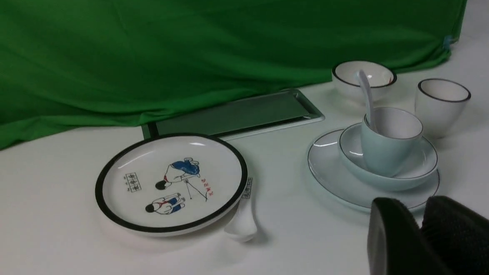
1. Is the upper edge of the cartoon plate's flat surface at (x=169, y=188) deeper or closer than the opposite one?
deeper
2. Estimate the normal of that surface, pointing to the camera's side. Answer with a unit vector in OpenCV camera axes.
[0.00, -0.80, -0.60]
